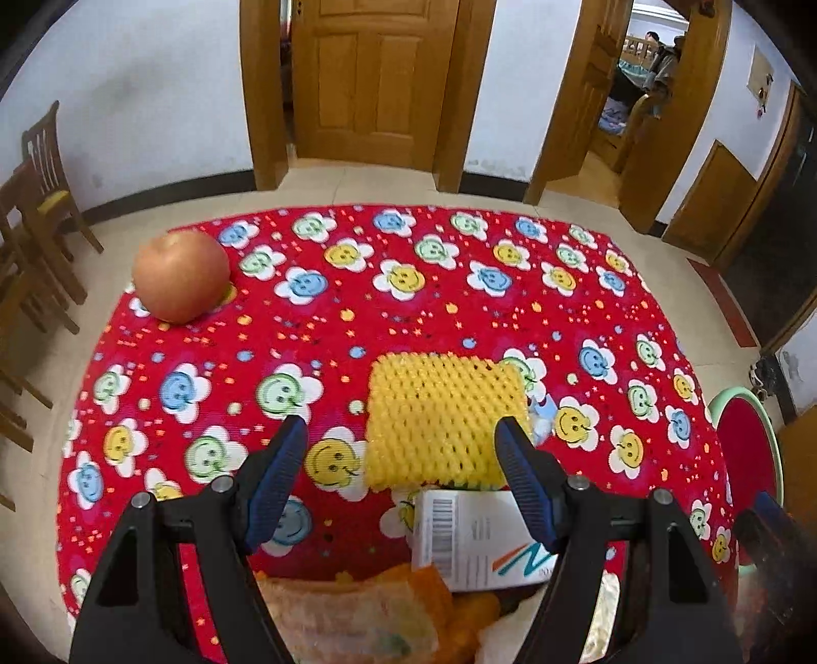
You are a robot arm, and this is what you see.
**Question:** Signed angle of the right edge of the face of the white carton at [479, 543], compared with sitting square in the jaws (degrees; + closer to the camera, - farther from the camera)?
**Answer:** -6

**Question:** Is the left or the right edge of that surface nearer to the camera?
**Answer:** Left.

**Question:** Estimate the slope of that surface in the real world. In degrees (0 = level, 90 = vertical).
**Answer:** 3°.

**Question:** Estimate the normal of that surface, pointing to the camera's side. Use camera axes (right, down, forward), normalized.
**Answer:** (0.13, -0.62, -0.77)

